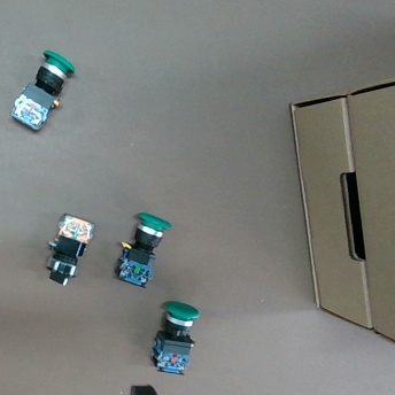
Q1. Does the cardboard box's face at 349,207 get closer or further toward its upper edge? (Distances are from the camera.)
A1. closer

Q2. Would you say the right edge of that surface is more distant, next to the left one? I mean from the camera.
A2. no

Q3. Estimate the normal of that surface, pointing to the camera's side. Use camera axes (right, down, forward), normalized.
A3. x=-0.91, y=0.20, z=-0.36

